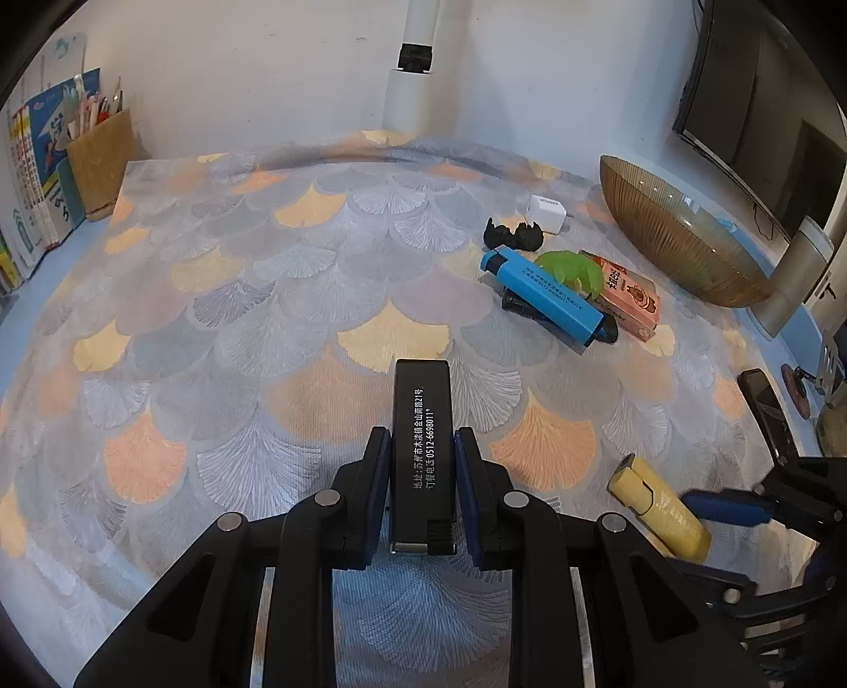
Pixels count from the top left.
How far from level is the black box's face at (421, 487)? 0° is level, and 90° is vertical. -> 6°
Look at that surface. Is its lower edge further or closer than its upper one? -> Closer
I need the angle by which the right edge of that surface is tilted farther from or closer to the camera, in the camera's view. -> Farther by 2°
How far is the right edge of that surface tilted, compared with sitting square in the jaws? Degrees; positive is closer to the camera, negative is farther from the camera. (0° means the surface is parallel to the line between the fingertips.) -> -1
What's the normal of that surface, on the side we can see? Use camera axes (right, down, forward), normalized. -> (0.04, -0.62, -0.78)
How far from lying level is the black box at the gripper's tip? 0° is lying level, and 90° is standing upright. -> 0°
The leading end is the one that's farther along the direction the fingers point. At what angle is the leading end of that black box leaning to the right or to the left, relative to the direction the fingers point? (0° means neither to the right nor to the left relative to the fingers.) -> Right by 2°
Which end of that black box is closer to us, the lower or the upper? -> Lower
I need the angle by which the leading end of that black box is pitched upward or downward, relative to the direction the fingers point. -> Up by 37°
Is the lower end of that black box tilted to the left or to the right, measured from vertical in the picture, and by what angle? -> Left by 1°
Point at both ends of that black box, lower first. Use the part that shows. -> (420, 554) and (424, 359)
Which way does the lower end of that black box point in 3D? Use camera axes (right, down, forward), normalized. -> (-0.02, 0.77, -0.64)
